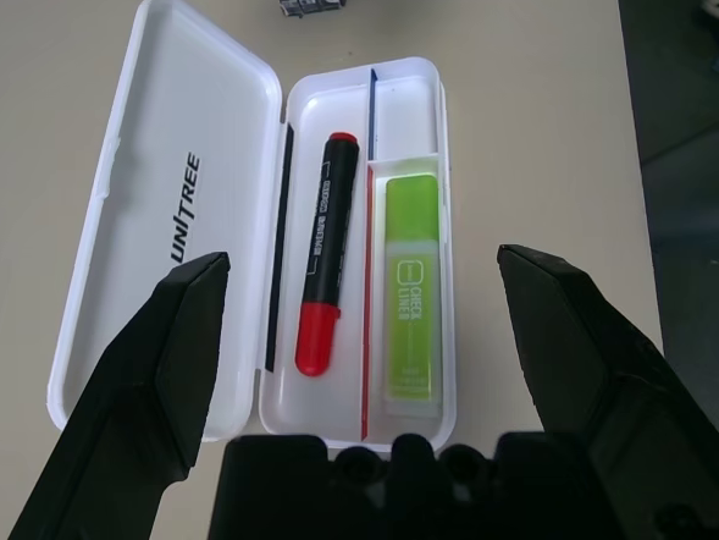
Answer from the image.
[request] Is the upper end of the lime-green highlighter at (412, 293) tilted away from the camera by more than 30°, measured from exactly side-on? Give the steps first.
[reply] Ends: upper (412, 175); lower (411, 416)
Axis, lower to upper (right, down, forward): x=0.04, y=-0.96, z=0.27
Result: no
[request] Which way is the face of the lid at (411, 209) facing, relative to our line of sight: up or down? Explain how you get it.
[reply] Normal (right, down, forward): x=-0.25, y=-0.24, z=-0.94
Result: up
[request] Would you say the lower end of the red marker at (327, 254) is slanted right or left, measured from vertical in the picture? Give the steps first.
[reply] Ends: lower (308, 375); upper (346, 133)
Result: left
